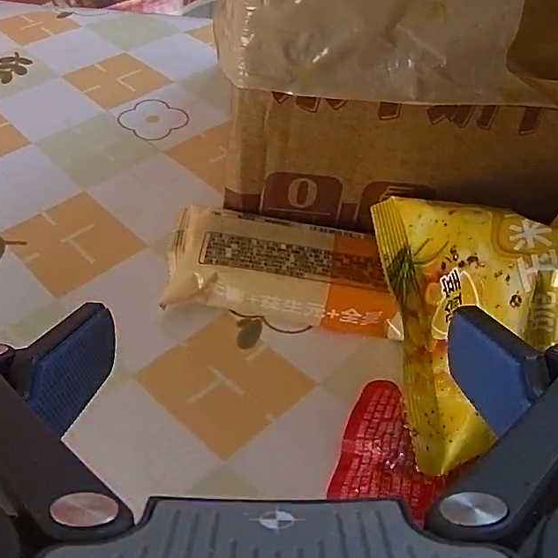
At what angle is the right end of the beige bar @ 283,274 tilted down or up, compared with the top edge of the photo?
Down by 12°.
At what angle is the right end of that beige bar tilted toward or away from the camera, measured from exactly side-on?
0°.
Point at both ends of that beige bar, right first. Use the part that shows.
398,297 and 168,249
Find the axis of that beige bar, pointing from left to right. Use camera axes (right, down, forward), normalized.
(0.98, 0.21, 0.00)
